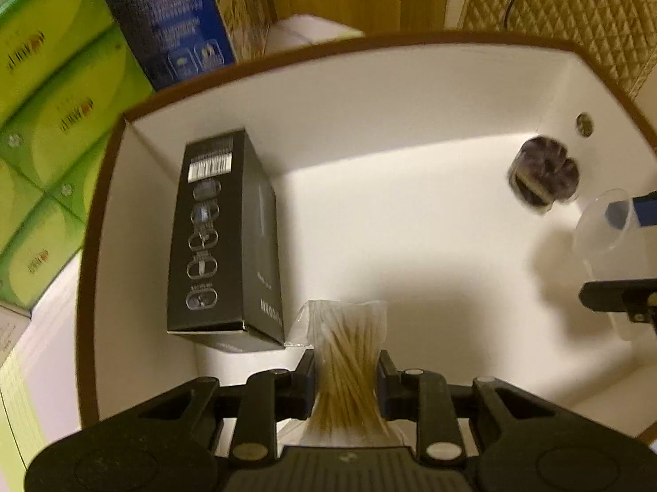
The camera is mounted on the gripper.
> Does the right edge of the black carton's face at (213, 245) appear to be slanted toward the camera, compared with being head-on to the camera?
Yes
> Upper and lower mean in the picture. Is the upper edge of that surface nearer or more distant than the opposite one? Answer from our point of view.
More distant
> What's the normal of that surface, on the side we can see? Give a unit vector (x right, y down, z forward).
(-0.07, -0.43, -0.90)
